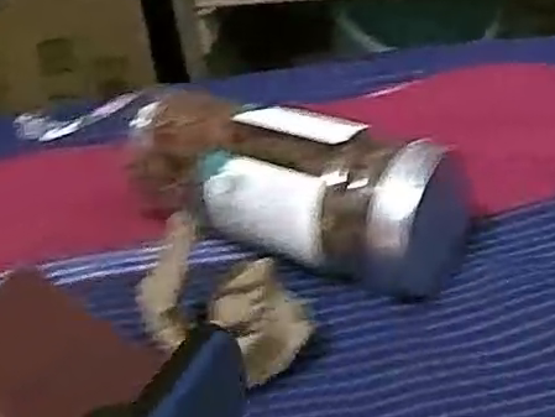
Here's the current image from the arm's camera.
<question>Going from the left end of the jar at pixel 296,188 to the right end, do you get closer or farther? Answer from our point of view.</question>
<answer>Closer</answer>
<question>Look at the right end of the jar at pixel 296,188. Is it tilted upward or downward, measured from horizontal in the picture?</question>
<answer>Down</answer>
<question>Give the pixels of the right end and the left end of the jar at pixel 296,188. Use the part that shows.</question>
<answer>465,240 and 131,131</answer>
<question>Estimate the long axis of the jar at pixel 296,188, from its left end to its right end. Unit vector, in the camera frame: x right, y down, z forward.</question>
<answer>(0.79, 0.26, -0.56)</answer>
